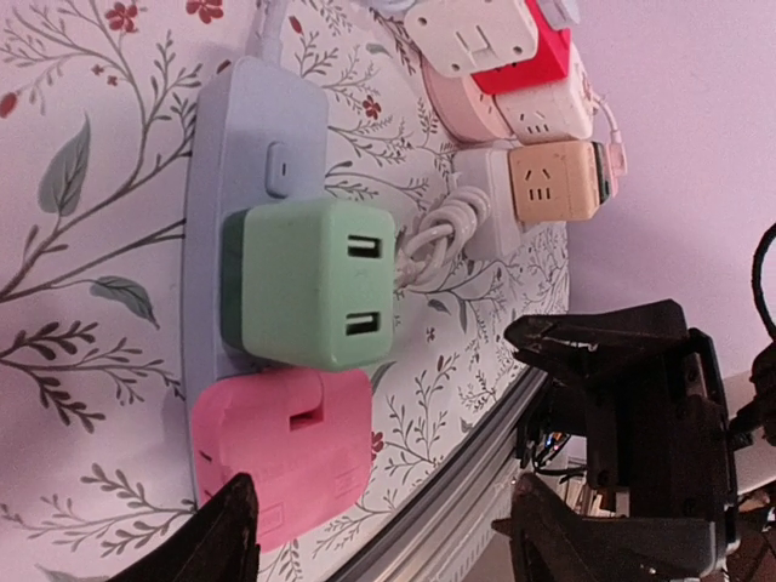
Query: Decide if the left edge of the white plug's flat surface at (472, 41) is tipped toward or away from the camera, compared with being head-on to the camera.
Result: away
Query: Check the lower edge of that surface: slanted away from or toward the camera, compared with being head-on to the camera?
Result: away
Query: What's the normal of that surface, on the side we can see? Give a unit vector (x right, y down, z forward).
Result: (-0.27, 0.92, -0.28)
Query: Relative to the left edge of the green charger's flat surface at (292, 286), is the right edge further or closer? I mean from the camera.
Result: closer
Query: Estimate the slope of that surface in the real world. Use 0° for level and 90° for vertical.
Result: 87 deg
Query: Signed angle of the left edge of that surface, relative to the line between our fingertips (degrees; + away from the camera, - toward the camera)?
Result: 35
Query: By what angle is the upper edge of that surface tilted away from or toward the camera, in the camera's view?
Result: 3 deg toward
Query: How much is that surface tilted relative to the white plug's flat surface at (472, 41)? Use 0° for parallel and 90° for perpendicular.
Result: 65 deg
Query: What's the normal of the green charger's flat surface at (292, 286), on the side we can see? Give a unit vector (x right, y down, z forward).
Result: (-0.56, 0.04, -0.83)
